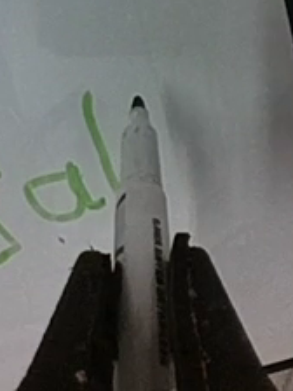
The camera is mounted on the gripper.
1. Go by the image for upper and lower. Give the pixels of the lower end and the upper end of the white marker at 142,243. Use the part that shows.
143,390 and 141,96
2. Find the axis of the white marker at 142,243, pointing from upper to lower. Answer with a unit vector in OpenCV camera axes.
(0.01, 0.49, -0.87)
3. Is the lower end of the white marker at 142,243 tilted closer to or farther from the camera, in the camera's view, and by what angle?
61 deg closer to the camera.
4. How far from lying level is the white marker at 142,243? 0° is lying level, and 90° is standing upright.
39 deg.
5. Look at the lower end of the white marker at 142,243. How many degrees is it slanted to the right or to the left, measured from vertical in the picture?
0 deg.
